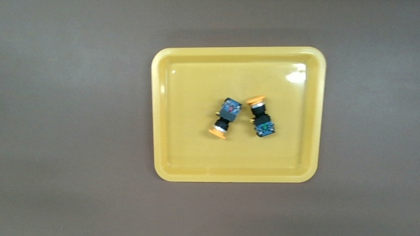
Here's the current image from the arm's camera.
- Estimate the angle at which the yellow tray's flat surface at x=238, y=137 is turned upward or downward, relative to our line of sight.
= Downward by 5°
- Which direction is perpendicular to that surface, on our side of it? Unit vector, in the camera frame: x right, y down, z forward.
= [0.00, 0.03, -1.00]
